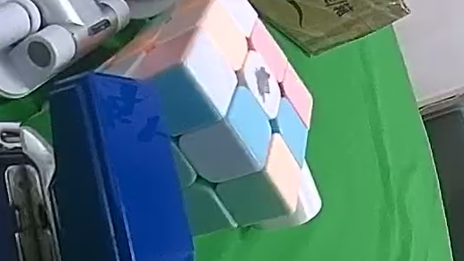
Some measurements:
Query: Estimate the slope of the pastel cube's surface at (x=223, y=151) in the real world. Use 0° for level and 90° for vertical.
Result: 81 degrees
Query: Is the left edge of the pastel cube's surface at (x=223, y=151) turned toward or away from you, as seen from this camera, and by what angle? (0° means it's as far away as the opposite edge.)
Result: 4 degrees away
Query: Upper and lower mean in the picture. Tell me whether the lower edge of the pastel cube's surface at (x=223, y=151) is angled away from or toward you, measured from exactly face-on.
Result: Away
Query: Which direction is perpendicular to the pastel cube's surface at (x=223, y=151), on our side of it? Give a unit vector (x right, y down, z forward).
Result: x=-0.04, y=0.60, z=-0.80
